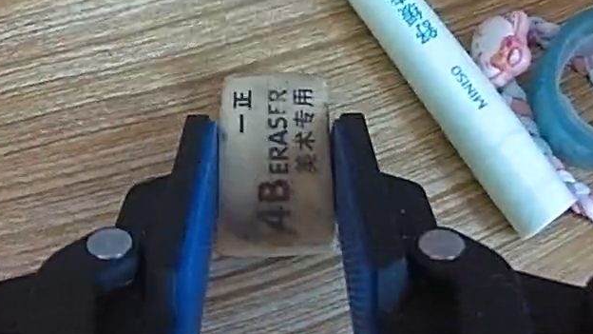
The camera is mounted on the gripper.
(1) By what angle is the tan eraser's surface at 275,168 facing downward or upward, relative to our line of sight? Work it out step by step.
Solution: Normal (right, down, forward): x=0.03, y=-0.22, z=-0.98
Result: Up by 12°.
